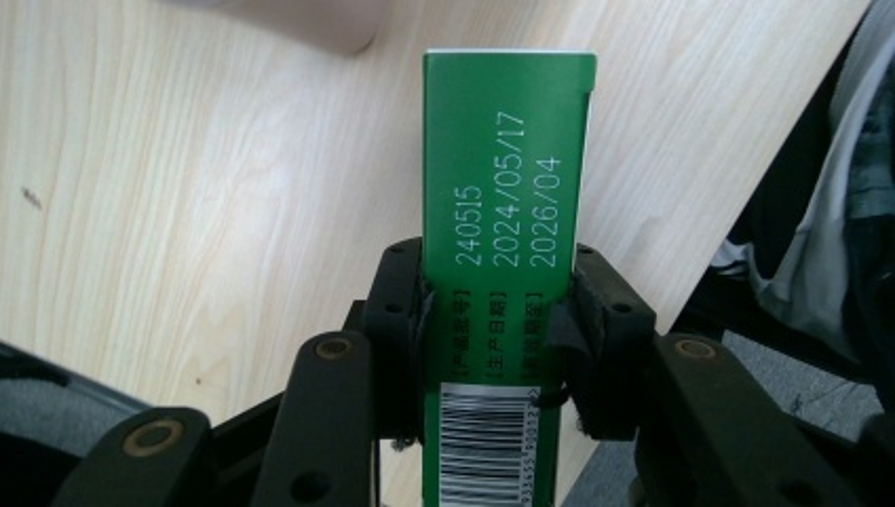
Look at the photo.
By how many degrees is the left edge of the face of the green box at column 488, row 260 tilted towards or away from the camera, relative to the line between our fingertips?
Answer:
Away by 2°
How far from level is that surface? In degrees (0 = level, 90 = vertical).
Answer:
6°
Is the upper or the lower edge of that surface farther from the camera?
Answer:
Lower
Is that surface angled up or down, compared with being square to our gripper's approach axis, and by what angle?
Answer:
Up by 5°
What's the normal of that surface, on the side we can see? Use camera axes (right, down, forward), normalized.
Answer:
x=-0.03, y=0.21, z=-0.98
